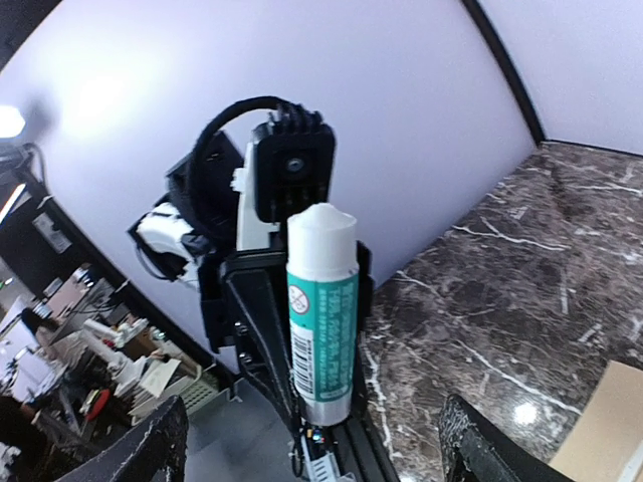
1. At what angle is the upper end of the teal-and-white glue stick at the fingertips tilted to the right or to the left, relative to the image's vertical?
To the left by 1 degree
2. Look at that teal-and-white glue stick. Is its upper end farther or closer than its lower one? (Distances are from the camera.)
Closer
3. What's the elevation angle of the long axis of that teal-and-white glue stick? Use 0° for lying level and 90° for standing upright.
54 degrees
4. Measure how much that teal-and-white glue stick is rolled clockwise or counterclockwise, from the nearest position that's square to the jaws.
Counterclockwise by 2 degrees
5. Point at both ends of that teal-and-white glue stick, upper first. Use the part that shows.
321,203 and 326,426
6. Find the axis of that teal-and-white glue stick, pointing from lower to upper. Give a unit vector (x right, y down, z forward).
(-0.03, -0.96, -0.29)
